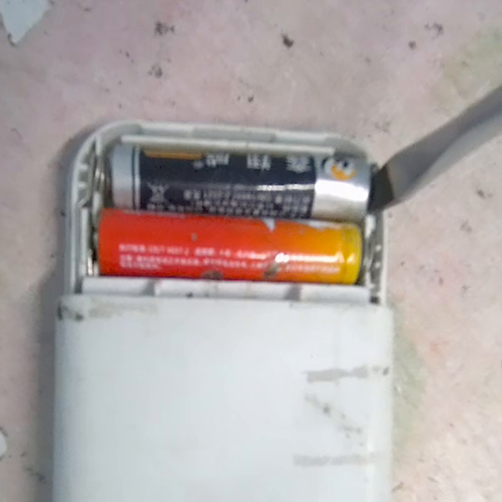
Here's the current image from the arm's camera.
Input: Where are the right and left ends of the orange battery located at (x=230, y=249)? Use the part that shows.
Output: (x=362, y=254) and (x=98, y=244)
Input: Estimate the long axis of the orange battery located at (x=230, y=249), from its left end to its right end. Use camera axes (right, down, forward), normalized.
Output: x=0.98, y=0.04, z=0.21
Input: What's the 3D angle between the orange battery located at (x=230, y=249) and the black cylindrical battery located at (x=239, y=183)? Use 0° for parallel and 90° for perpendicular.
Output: 2 degrees
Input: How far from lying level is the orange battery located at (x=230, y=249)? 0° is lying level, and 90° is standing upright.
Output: 3 degrees
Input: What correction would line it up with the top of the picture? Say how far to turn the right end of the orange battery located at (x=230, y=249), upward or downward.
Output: turn it up by 2 degrees
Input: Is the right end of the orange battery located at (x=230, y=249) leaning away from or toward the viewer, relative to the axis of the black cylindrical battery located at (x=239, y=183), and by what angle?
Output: away by 2 degrees
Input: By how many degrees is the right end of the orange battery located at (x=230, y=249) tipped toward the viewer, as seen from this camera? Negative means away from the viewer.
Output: -10
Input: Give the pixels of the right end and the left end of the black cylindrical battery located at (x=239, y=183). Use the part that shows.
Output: (x=369, y=194) and (x=110, y=173)
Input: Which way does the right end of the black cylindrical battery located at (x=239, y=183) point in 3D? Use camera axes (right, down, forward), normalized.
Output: x=0.98, y=0.06, z=0.17
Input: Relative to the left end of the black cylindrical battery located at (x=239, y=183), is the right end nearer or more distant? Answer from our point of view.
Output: more distant
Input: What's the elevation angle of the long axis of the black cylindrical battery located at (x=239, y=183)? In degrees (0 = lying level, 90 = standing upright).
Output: 2 degrees
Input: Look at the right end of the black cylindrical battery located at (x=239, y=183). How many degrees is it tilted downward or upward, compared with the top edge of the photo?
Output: down by 4 degrees
